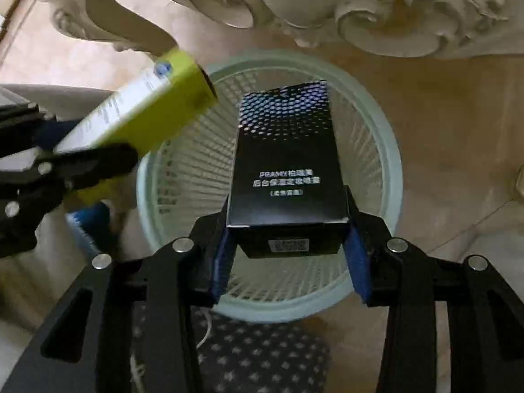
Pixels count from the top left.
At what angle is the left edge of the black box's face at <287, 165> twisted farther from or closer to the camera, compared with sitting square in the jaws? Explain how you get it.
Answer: Normal (right, down, forward): x=-0.17, y=-0.44, z=-0.88
Line between the fingertips: x=0.99, y=0.02, z=-0.10
Result: farther from the camera by 5 degrees
